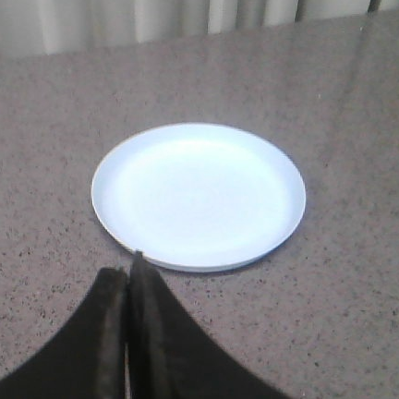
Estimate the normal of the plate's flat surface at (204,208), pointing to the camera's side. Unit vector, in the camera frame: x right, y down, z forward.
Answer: [0.02, -0.72, -0.69]
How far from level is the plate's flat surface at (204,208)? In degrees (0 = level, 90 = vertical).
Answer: 1 degree
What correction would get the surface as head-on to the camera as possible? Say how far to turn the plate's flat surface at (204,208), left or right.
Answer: turn it 3 degrees left
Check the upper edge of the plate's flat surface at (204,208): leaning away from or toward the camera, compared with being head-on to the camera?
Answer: away
